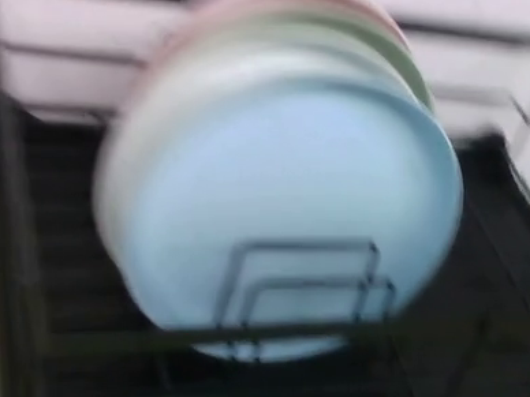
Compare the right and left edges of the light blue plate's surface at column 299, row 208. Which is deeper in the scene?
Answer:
Right
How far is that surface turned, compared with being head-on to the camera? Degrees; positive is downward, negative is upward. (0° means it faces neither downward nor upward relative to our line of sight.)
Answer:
26
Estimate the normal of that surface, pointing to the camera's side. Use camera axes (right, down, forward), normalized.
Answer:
[0.26, 0.41, -0.87]
